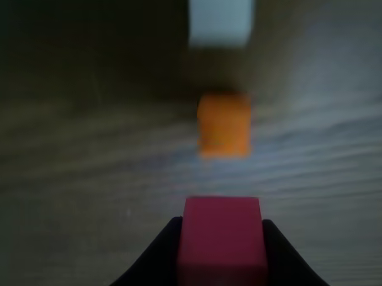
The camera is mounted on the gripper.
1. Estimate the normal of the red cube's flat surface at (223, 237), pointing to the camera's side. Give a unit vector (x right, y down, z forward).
x=-0.01, y=-0.82, z=-0.58
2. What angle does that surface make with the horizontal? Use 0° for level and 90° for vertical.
81°
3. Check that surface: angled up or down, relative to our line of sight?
Up
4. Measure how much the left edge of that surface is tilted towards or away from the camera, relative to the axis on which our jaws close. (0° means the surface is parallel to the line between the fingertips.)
Towards the camera by 4°
